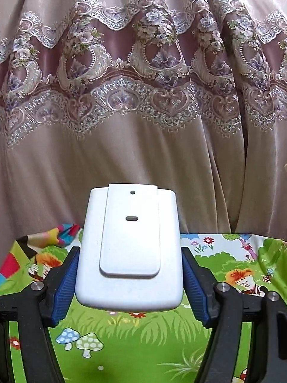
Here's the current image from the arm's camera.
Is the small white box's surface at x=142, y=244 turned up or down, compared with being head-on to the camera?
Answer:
up
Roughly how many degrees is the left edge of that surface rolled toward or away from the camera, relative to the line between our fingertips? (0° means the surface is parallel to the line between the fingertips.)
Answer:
away by 3°
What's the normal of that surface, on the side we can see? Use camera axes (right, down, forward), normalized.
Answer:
(0.03, -0.61, -0.79)
